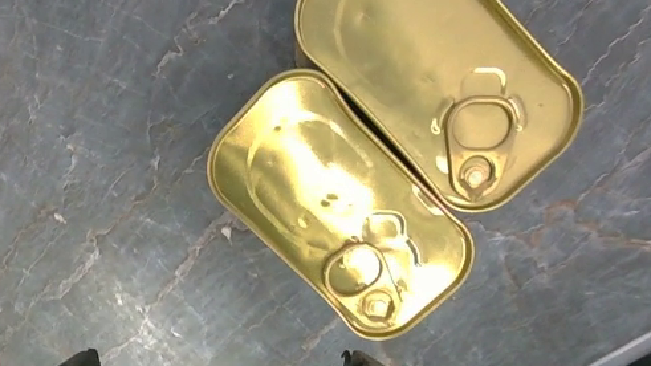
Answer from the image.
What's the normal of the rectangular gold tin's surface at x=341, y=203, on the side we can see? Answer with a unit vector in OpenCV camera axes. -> (0.10, 0.05, -0.99)
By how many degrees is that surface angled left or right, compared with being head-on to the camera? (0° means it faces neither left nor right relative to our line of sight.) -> 7° right
